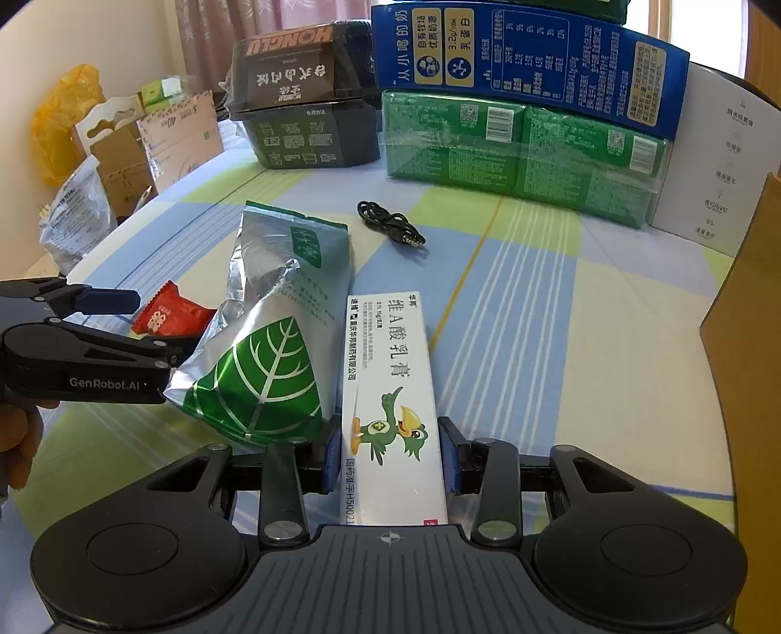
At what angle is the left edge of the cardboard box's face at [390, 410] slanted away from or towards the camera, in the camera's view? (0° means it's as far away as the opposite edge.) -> away from the camera by 4 deg
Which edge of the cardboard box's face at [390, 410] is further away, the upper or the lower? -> the upper edge
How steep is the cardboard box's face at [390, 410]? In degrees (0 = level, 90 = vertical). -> 1 deg
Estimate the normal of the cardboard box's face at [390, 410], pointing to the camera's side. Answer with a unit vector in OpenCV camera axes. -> [-0.06, -0.70, -0.71]
